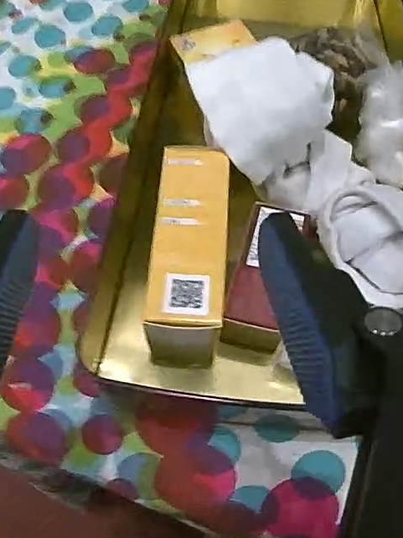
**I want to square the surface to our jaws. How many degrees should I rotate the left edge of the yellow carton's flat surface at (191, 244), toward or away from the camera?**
Turn it 4° toward the camera.

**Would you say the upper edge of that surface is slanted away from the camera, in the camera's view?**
Yep.

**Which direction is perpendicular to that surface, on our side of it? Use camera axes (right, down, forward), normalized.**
x=0.03, y=-0.41, z=-0.91

